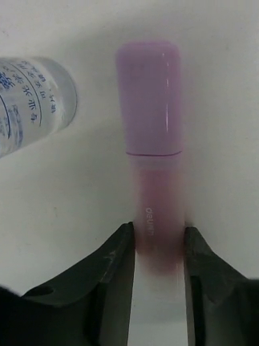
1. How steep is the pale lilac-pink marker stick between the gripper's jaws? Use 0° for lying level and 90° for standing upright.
0°
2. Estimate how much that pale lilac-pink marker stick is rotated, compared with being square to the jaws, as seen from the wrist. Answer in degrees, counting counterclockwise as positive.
3
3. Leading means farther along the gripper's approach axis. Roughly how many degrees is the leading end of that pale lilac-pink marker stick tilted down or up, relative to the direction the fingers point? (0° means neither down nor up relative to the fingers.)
64° up
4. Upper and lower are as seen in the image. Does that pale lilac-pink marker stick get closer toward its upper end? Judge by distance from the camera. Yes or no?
yes
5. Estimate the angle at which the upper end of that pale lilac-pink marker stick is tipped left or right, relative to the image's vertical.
4° left
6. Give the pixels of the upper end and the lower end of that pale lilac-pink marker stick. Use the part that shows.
x=146, y=42 and x=163, y=273
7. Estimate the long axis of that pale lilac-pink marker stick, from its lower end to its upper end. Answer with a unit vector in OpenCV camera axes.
[-0.10, -0.94, -0.33]
